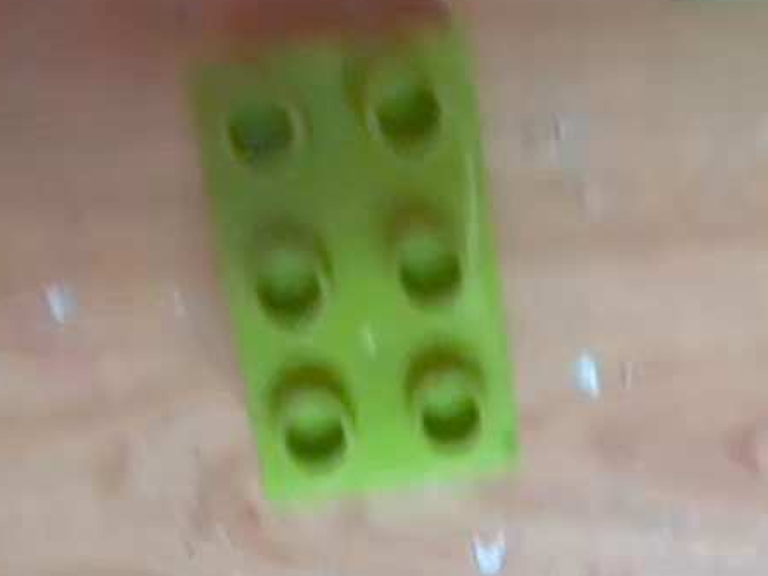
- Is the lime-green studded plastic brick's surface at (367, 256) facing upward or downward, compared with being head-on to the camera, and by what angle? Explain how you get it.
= Normal (right, down, forward): (0.00, 0.04, -1.00)
Result: Down by 1 degree.
